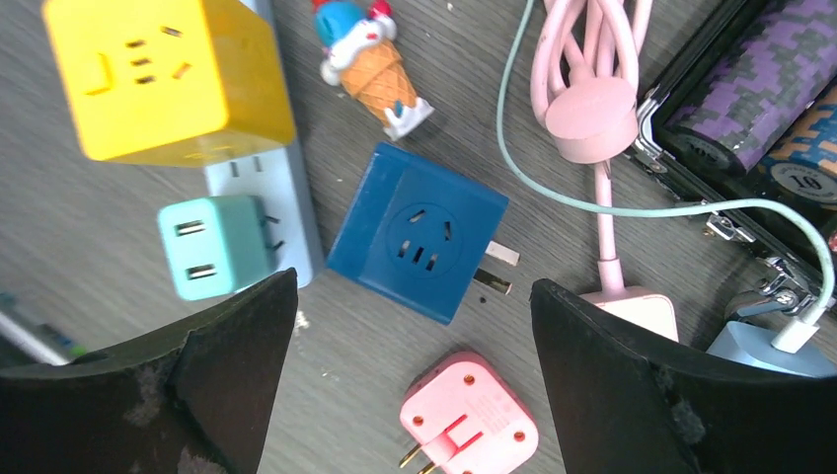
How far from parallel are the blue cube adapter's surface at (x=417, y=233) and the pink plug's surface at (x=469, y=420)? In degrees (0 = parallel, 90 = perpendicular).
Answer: 0°
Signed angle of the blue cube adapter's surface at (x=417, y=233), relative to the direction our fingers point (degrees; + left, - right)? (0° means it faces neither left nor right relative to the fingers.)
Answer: 8
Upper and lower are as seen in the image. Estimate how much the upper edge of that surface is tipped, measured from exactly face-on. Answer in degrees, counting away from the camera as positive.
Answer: -5
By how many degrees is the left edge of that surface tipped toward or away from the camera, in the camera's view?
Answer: 6° away
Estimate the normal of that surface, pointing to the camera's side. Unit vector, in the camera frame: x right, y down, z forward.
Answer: [-0.10, 0.10, -0.99]
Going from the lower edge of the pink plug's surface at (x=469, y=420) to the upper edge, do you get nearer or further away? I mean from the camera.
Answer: nearer
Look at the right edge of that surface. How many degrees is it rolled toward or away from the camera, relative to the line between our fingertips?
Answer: 6° toward
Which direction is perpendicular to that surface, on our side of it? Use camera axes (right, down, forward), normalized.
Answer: [-0.10, 0.10, -0.99]
